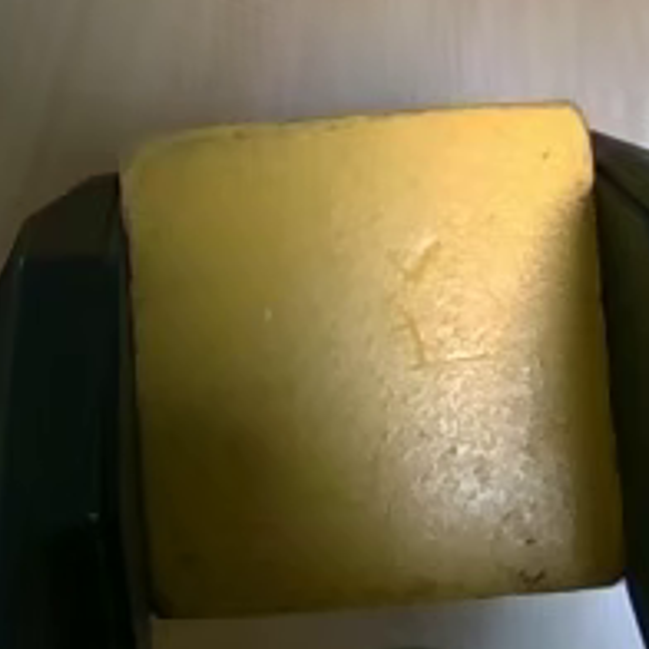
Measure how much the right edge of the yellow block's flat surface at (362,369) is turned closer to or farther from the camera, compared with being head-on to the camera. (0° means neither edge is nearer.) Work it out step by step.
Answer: Normal (right, down, forward): [0.03, -0.02, -1.00]
Result: 3° farther
